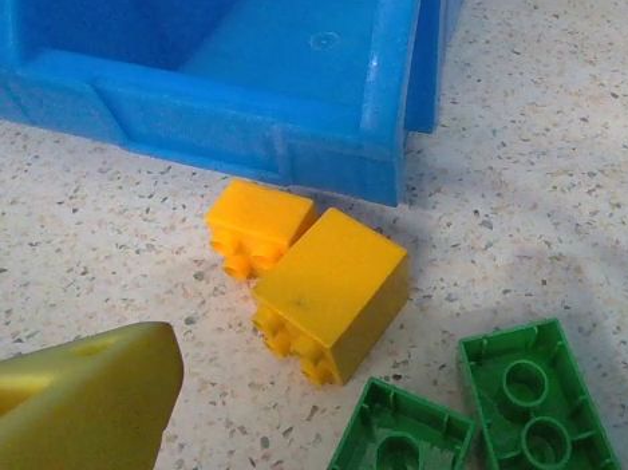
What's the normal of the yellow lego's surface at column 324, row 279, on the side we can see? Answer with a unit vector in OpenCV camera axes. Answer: (-0.14, -0.55, -0.82)
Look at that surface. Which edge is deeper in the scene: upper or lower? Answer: upper
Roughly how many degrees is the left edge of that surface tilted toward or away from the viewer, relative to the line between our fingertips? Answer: toward by 3 degrees
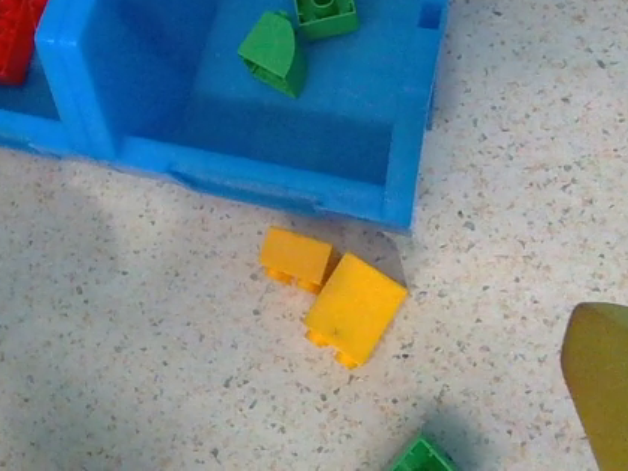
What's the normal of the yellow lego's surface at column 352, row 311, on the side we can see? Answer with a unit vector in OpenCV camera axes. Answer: (-0.16, -0.13, -0.98)
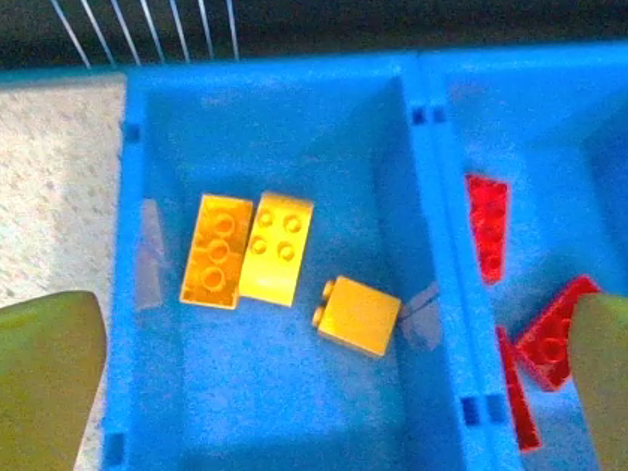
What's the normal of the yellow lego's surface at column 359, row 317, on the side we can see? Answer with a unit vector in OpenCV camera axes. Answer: (0.02, -0.22, -0.98)
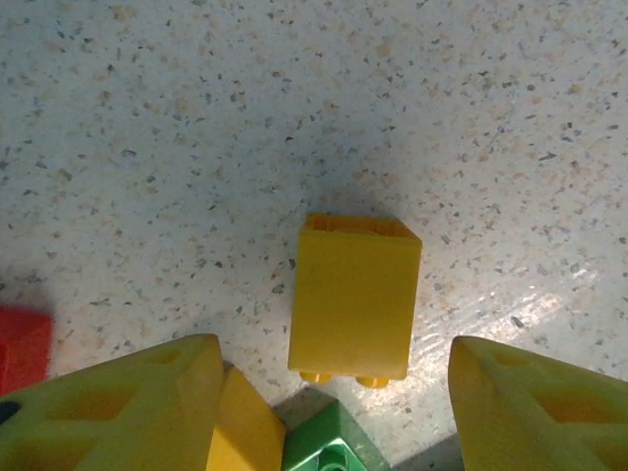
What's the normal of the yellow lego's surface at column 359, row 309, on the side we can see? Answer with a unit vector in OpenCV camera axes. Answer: (-0.04, 0.18, -0.98)
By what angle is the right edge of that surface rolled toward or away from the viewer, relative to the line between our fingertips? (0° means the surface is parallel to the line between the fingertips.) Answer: away by 1 degree
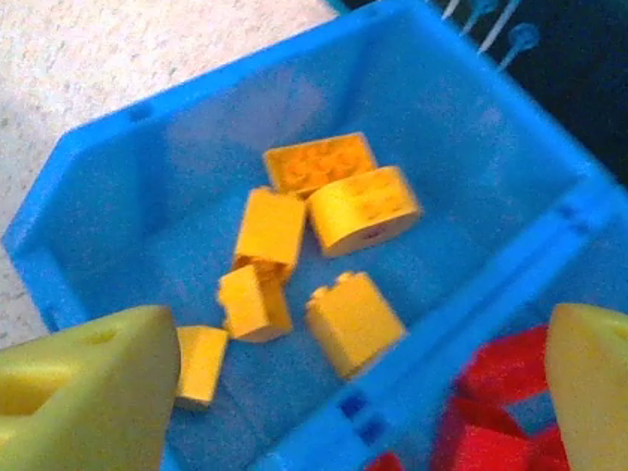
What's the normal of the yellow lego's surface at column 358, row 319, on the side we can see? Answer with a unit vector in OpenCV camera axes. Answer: (0.15, -0.43, -0.89)
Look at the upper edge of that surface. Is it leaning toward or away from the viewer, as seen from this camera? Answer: away
